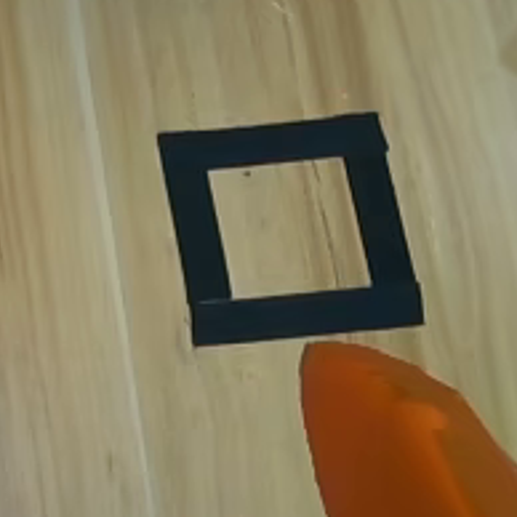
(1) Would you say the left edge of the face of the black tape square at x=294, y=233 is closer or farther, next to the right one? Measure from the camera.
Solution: Closer
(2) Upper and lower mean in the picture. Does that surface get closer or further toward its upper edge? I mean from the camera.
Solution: Further
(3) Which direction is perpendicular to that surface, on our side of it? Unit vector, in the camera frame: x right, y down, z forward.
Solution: (0.24, -0.32, -0.92)
